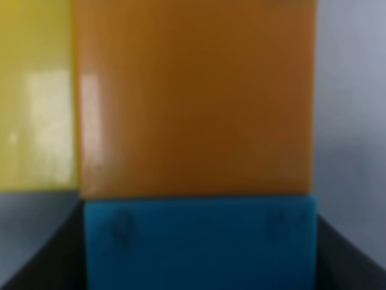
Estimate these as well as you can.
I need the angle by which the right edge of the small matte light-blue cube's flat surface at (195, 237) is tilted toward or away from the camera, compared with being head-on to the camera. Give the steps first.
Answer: Normal (right, down, forward): [0.04, 0.20, -0.98]
Result: away by 3 degrees
